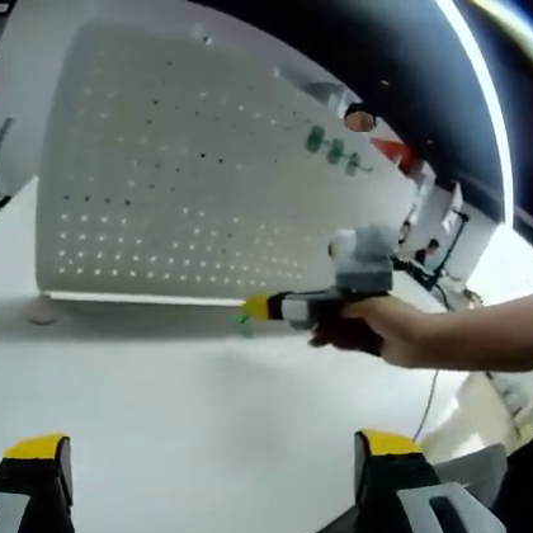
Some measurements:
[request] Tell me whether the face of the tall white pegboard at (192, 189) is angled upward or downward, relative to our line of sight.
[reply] downward
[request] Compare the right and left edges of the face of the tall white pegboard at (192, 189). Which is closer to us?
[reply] the left edge
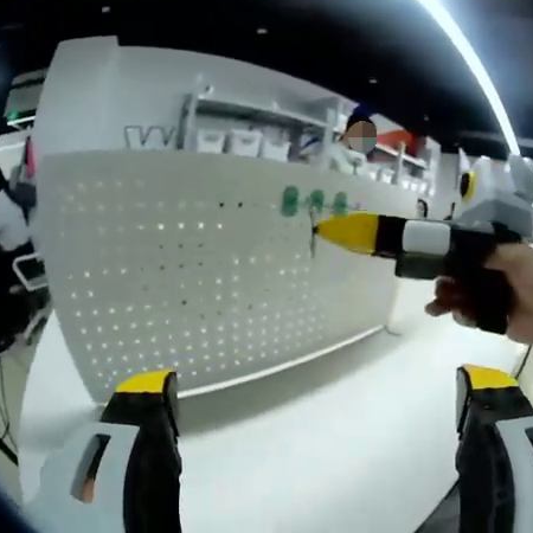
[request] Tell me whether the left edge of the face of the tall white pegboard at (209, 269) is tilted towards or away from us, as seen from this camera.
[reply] towards us
